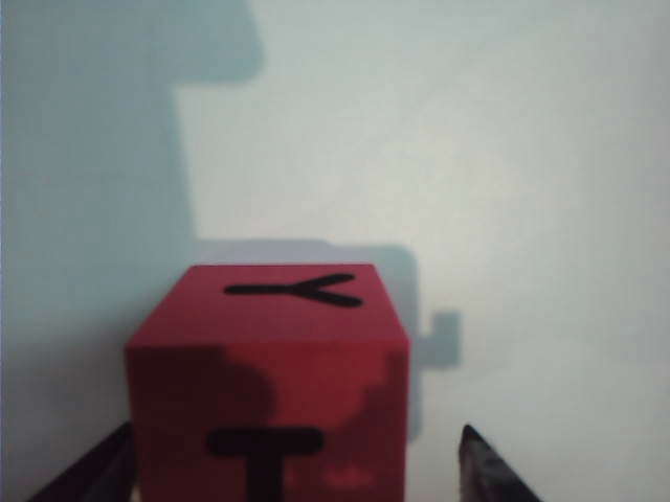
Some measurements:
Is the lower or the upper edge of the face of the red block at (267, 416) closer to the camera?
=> The upper edge.
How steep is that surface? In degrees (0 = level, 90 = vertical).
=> 1°.
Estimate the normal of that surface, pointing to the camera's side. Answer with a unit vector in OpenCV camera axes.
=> (0.07, 0.23, -0.97)
